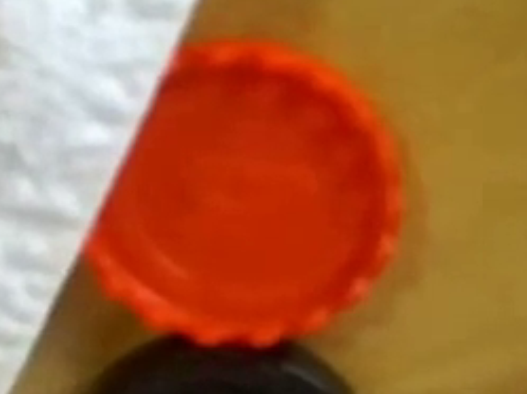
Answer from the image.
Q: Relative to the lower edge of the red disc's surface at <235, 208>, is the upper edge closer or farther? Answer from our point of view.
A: closer
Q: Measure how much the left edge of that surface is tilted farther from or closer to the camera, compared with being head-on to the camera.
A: farther by 8 degrees
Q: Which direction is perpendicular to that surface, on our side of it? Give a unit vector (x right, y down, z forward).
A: [-0.11, 0.35, -0.93]
